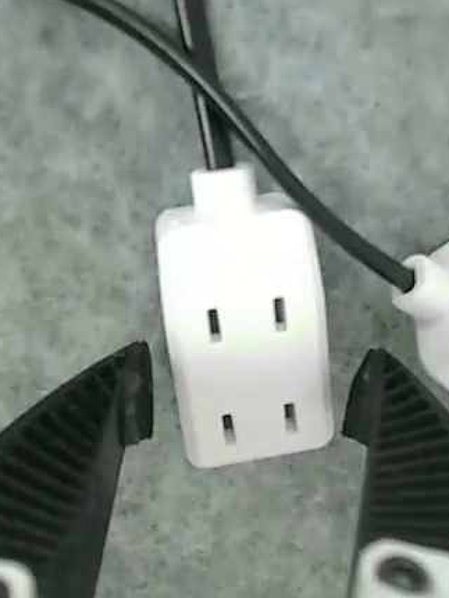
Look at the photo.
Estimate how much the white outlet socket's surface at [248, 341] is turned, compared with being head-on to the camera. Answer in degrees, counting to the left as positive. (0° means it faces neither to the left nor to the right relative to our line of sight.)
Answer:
-7
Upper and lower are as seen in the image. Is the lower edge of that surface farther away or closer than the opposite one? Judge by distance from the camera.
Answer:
farther away
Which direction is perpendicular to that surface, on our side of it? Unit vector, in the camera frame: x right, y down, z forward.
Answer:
x=0.08, y=0.35, z=-0.93
